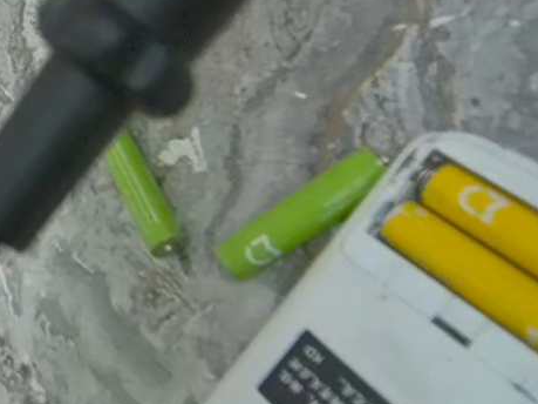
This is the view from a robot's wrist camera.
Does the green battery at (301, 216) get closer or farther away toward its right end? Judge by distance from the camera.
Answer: closer
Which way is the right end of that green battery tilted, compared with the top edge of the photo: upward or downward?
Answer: up
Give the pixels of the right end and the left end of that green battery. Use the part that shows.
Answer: (381, 159) and (227, 269)
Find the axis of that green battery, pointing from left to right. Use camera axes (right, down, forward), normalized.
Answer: [0.76, -0.61, -0.20]
